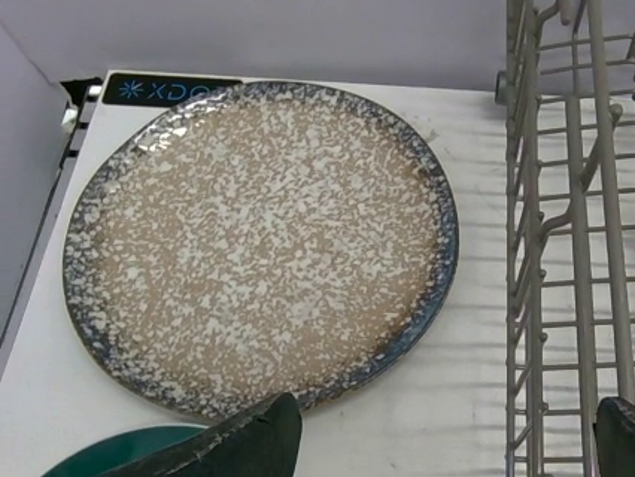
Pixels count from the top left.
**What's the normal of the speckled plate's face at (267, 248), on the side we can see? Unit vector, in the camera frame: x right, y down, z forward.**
[-0.17, -0.52, -0.84]

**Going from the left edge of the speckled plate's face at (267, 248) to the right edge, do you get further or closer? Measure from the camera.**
closer

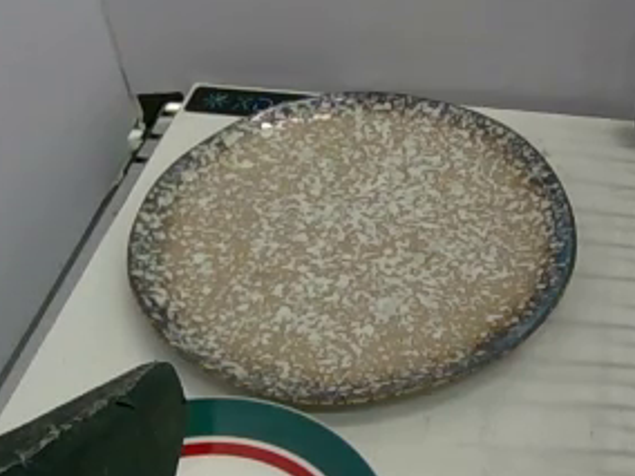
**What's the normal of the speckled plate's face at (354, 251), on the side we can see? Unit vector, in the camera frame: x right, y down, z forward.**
[-0.10, -0.73, -0.68]

